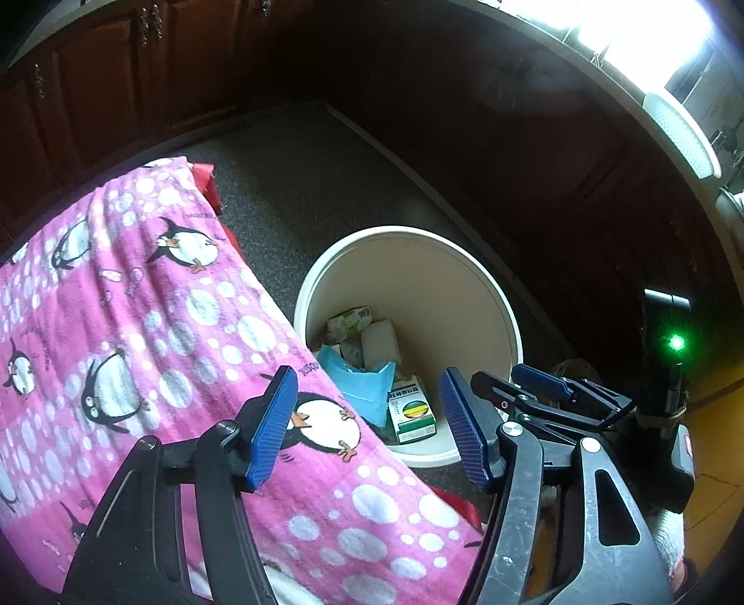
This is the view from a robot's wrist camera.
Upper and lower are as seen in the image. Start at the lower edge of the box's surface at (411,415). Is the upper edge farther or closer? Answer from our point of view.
Farther.
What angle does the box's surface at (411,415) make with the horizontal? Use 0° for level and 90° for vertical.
49°.
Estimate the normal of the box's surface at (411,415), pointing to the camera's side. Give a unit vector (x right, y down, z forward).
(-0.25, -0.89, -0.38)
